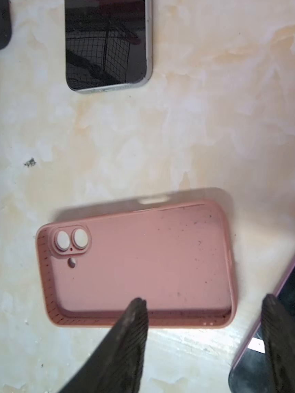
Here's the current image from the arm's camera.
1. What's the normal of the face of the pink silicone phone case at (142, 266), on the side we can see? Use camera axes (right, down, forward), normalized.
[-0.49, 0.06, -0.87]
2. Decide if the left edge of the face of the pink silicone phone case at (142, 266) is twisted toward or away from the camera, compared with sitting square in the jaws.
away from the camera
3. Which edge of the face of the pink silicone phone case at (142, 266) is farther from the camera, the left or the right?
the left edge
